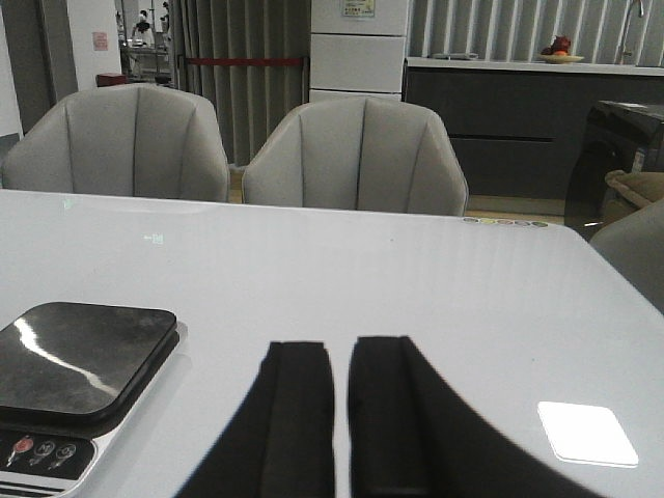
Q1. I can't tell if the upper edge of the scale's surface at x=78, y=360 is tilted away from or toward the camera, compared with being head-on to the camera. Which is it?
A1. away

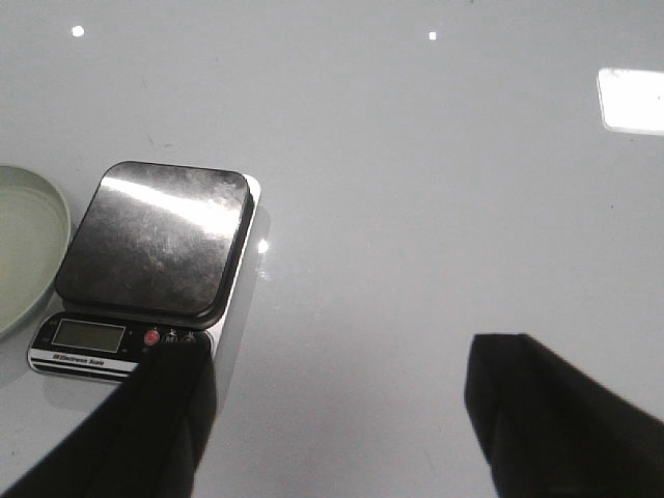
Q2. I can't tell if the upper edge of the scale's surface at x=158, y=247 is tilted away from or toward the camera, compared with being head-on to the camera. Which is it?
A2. away

